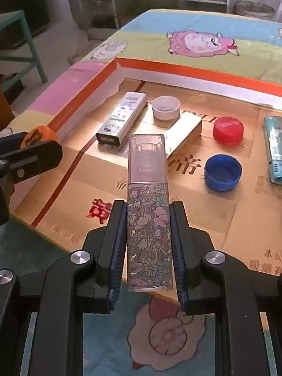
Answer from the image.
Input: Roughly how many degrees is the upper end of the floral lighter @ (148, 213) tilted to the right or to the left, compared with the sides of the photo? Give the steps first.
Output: Ends: upper (146, 134); lower (150, 291)
Result: To the left by 1°
